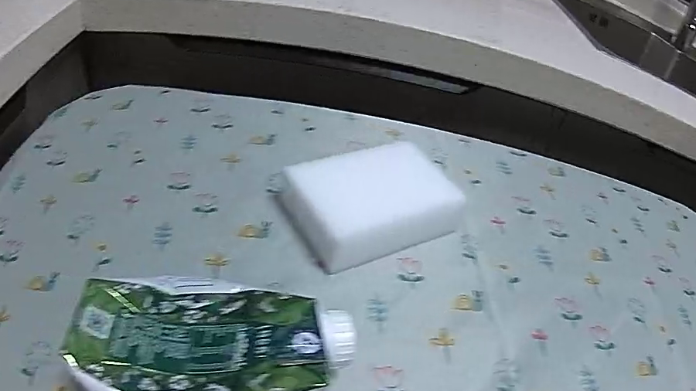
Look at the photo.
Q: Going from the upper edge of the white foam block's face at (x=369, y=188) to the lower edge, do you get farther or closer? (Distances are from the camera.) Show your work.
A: Normal (right, down, forward): x=0.15, y=-0.73, z=-0.67
Result: Closer
